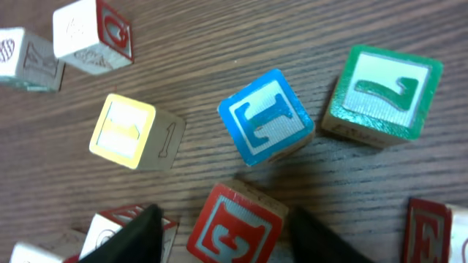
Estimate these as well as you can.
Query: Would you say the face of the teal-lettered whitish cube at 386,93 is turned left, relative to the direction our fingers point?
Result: Yes.
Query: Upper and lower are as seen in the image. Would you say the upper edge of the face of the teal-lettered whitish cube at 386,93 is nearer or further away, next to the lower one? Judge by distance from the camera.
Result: Further away.
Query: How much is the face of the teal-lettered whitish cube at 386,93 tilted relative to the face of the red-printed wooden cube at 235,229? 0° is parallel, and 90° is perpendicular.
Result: 2°.
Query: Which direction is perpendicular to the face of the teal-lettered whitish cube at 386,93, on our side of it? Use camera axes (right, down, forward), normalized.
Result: (-0.26, -0.15, -0.95)
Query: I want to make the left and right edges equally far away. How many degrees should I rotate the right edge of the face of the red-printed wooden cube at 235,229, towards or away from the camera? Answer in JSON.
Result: {"turn": "away", "degrees": 15}
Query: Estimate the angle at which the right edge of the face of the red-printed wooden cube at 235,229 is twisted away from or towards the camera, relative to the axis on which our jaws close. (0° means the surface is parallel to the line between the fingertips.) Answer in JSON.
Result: {"direction": "towards", "degrees": 15}
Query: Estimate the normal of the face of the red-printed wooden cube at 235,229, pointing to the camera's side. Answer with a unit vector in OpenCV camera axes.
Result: (-0.25, -0.11, -0.96)
